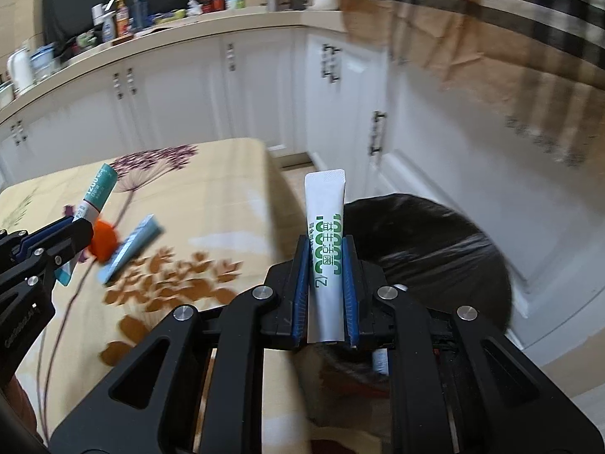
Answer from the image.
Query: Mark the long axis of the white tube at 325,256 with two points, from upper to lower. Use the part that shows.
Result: 323,169 and 328,342
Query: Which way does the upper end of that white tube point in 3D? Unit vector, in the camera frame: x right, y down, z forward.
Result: (0.03, -0.85, 0.52)
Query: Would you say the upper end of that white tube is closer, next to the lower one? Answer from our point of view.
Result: no
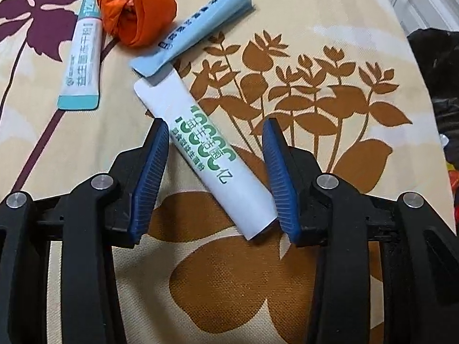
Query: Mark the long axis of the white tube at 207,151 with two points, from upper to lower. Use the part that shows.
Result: 149,72 and 268,225
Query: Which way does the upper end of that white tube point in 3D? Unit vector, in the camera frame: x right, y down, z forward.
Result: (-0.60, -0.75, 0.28)
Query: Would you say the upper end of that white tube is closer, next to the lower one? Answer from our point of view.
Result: no
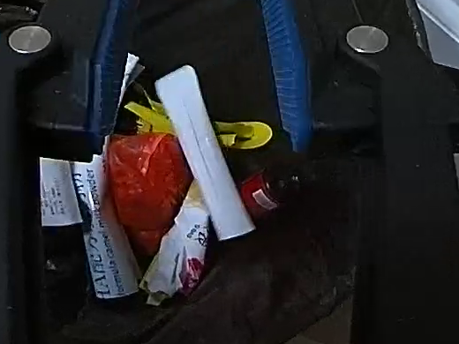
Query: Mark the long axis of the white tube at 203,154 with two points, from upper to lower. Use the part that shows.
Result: 171,70 and 238,236
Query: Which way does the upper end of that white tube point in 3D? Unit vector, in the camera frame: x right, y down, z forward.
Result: (-0.36, -0.93, 0.01)
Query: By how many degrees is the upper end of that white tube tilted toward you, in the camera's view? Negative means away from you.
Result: -3
